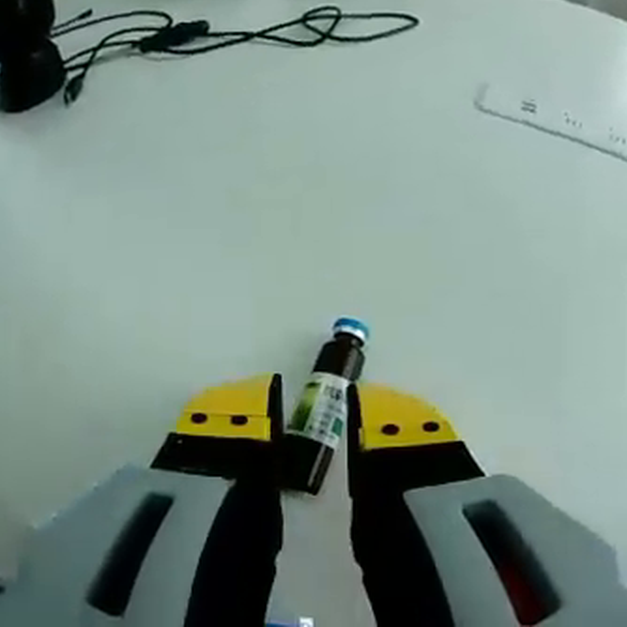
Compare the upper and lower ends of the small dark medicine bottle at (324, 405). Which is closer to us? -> Lower
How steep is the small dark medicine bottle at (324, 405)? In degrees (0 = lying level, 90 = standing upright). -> 0 deg
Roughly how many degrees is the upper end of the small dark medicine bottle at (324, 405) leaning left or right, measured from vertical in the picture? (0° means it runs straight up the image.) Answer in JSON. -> {"direction": "right", "degrees": 19}
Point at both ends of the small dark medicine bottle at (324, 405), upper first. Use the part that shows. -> (353, 318) and (294, 489)
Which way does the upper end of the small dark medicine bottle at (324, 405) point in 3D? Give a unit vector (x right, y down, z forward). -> [0.31, -0.82, 0.47]
